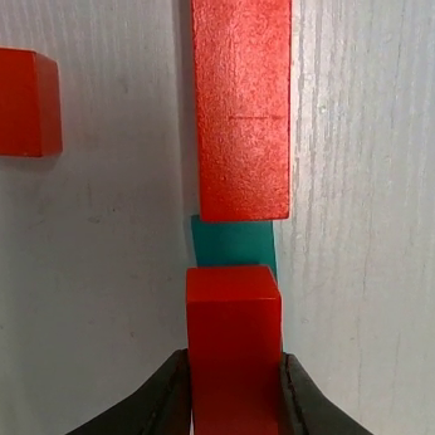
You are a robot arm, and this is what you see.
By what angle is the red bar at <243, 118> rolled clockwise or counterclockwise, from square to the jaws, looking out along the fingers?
0 degrees

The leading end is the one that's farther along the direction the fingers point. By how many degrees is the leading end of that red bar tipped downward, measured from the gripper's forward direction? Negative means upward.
-60

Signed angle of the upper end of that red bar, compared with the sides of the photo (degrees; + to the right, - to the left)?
0

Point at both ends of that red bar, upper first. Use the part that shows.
<242, 0> and <243, 220>

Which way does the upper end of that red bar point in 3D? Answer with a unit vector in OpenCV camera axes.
[-0.02, -0.98, -0.19]

